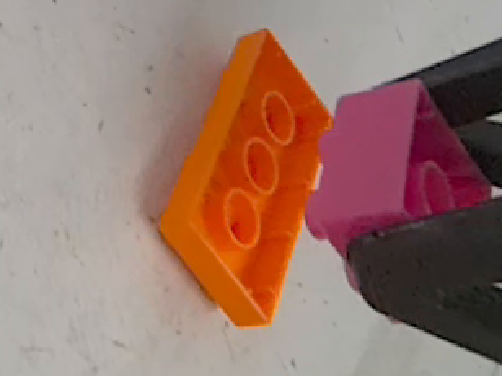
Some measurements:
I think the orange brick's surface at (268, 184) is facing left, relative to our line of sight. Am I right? no
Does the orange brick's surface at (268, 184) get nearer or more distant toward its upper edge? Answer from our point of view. more distant
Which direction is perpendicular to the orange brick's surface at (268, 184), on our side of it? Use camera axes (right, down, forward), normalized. x=0.82, y=-0.09, z=-0.57
